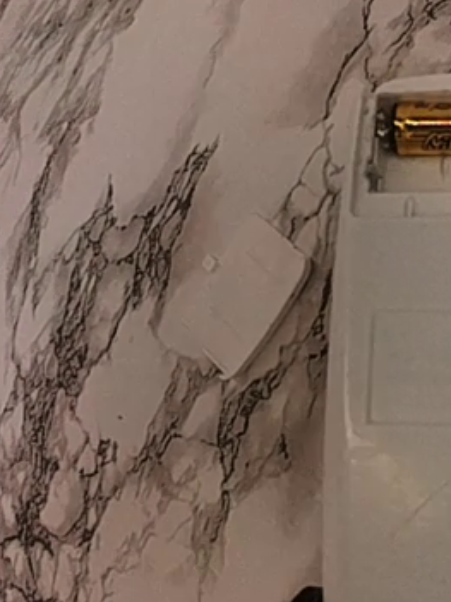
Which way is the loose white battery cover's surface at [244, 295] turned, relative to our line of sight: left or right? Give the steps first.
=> Normal (right, down, forward): [-0.60, -0.11, -0.79]
Result: Left.
